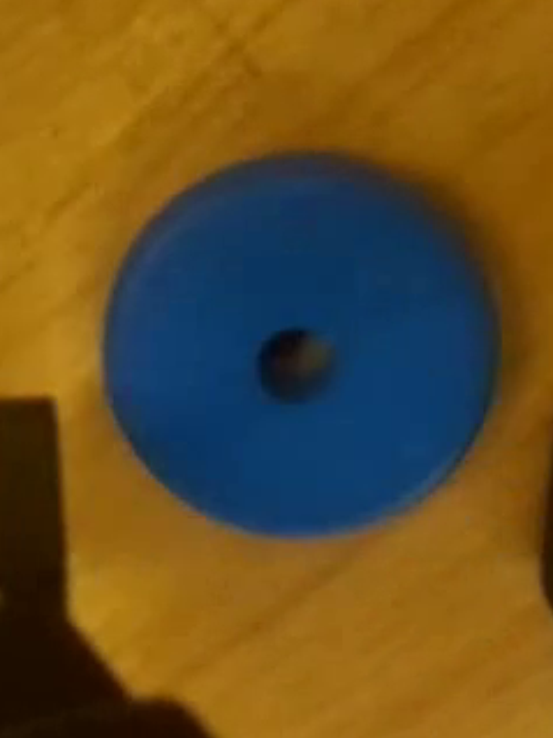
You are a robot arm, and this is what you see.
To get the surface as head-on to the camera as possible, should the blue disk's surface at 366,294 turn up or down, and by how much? Turn it up by 11 degrees
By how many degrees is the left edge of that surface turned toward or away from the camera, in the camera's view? Toward by 3 degrees
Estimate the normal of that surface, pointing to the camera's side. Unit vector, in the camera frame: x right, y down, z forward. [0.00, 0.24, -0.97]
